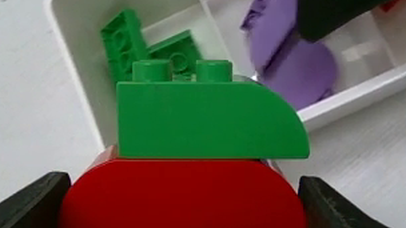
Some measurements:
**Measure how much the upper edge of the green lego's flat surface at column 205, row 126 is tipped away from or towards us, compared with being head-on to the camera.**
6° towards

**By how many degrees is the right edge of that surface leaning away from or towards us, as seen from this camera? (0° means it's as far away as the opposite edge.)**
0°

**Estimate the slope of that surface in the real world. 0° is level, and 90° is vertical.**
20°

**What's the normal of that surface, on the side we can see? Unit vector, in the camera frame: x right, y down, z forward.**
[0.00, 0.09, -1.00]

